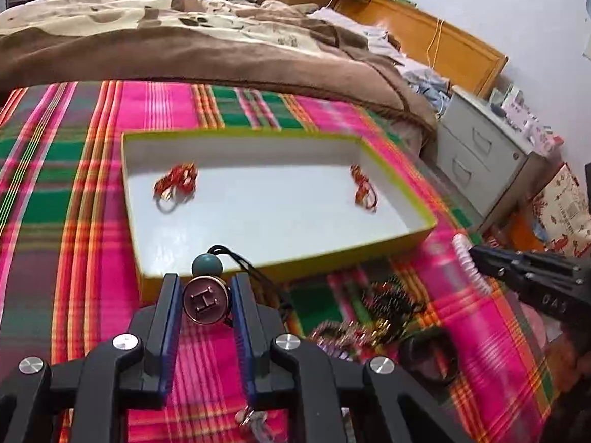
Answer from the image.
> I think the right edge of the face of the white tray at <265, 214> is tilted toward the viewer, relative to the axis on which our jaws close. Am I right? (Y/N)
N
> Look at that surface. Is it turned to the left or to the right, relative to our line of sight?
Right
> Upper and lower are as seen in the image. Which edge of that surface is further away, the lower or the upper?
Upper
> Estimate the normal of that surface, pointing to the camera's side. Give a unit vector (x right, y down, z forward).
[0.35, -0.66, -0.66]
